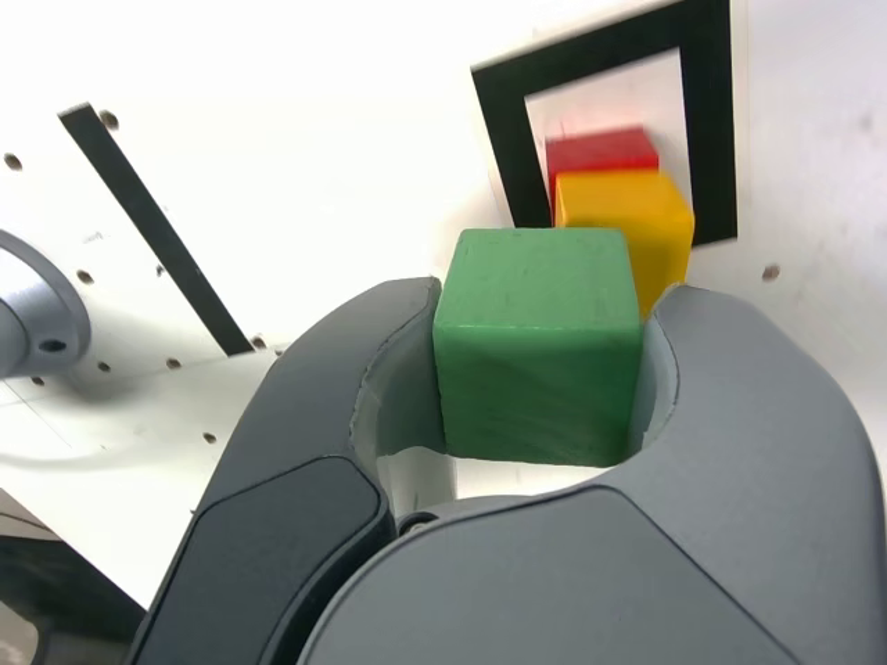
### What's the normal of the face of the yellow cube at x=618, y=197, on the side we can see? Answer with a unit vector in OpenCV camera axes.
x=-0.09, y=-0.80, z=-0.60

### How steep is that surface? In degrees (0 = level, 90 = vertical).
89°

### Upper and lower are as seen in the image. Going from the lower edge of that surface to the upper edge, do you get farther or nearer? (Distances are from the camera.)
farther

